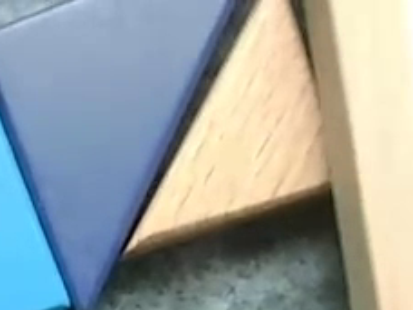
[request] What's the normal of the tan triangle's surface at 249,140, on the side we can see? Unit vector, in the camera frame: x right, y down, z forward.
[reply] (0.22, -0.36, -0.91)
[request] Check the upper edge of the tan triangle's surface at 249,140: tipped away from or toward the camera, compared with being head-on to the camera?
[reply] Away.
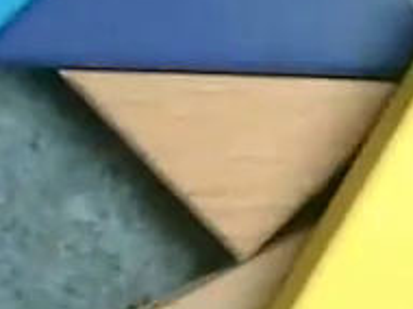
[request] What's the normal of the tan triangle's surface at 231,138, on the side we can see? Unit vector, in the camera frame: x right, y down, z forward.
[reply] (0.06, 0.07, -1.00)
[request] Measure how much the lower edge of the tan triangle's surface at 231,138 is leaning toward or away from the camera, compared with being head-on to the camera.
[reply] 3 degrees away.
